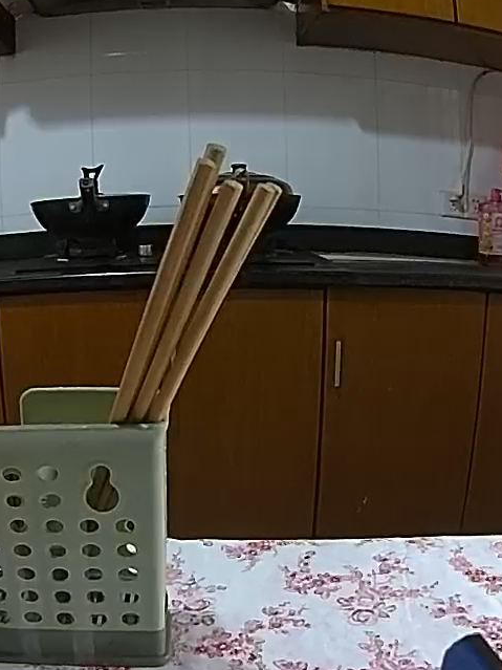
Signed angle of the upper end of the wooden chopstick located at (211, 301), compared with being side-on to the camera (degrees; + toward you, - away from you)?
23
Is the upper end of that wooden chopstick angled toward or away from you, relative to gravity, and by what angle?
toward by 17 deg
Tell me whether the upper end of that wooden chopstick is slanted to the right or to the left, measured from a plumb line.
right
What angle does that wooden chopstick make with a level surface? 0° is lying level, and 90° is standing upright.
61 deg
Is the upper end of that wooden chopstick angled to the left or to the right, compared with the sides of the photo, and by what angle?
right by 27 deg
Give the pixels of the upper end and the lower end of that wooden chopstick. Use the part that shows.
(272, 184) and (151, 421)
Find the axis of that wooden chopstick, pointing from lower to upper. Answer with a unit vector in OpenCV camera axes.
[0.45, -0.80, -0.39]
